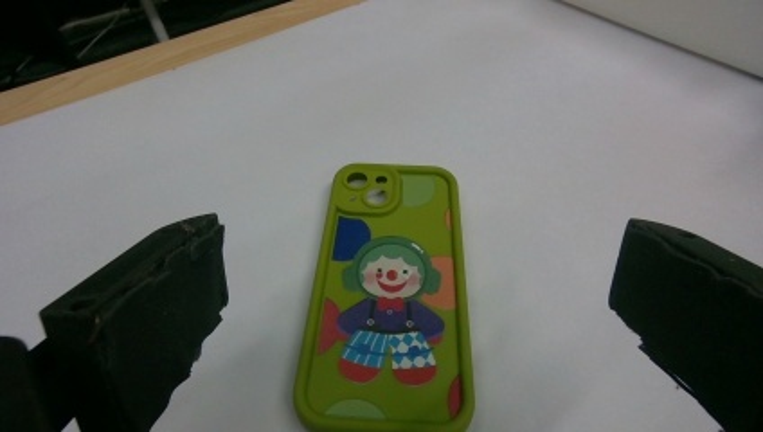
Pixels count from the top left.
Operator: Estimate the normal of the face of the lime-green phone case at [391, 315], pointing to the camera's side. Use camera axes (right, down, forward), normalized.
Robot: (0.00, -0.62, -0.78)
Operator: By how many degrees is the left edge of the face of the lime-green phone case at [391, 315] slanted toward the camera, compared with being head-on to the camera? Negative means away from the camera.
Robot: 2
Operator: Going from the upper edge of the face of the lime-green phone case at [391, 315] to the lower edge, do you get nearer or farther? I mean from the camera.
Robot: Nearer
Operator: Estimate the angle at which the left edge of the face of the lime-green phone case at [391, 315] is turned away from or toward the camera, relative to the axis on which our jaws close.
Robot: 0°
